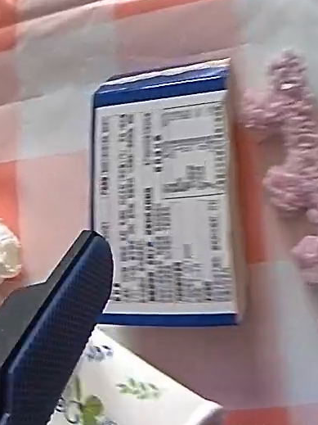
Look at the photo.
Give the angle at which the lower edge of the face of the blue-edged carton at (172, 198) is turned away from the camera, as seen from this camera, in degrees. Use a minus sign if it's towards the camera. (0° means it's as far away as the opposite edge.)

-8

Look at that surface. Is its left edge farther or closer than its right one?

Farther.

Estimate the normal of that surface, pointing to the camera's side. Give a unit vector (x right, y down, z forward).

x=-0.38, y=-0.11, z=-0.92

